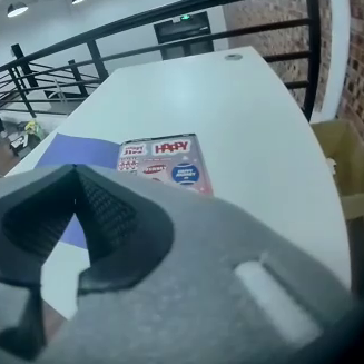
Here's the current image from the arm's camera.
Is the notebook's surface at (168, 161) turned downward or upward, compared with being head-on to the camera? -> upward
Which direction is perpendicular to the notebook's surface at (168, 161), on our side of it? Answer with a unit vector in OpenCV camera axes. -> x=-0.02, y=-0.56, z=-0.83
